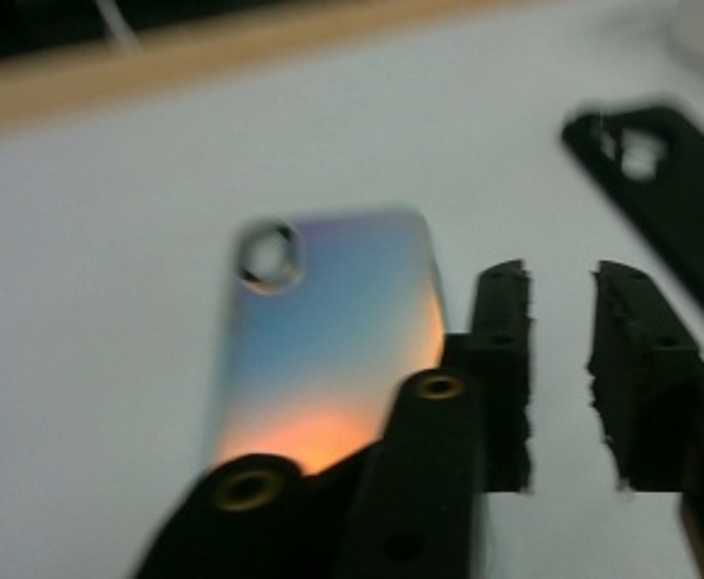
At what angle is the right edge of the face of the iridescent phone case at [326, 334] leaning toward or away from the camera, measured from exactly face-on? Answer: 9° toward.
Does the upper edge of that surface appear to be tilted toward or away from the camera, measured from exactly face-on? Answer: Away.
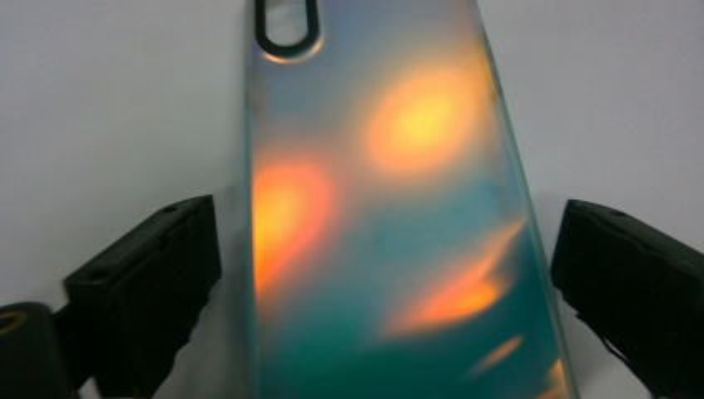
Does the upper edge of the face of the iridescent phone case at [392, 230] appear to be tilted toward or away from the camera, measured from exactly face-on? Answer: Away.
